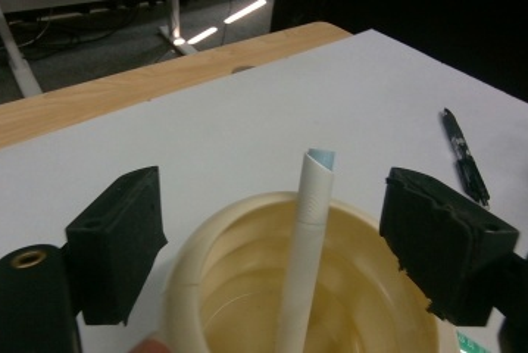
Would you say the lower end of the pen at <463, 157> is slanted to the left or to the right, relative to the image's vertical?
Right.
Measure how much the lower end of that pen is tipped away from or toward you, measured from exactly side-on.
Toward by 46°.
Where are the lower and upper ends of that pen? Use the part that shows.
<482, 207> and <444, 108>
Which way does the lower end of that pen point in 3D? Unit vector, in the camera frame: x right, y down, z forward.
(-0.17, 0.71, -0.69)
